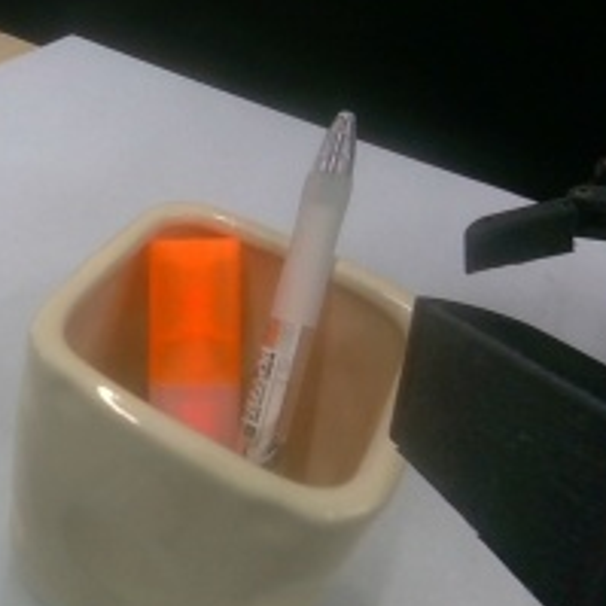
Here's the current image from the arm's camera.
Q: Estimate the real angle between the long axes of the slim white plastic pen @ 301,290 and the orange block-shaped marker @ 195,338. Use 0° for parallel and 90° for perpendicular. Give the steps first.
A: Ends: upper 350,111; lower 253,460
Axis, lower to upper (right, down, forward): [0.26, -0.97, -0.05]
Other ends: upper 190,233; lower 200,446
Other axis, lower to upper: [-0.03, -1.00, -0.08]
Result: 17 degrees
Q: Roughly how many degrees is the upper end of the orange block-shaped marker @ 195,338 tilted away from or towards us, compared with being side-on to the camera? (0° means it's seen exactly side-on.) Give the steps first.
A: Ends: upper 190,233; lower 200,446
Axis, lower to upper (right, down, forward): [-0.03, -1.00, -0.08]
Result: towards by 8 degrees
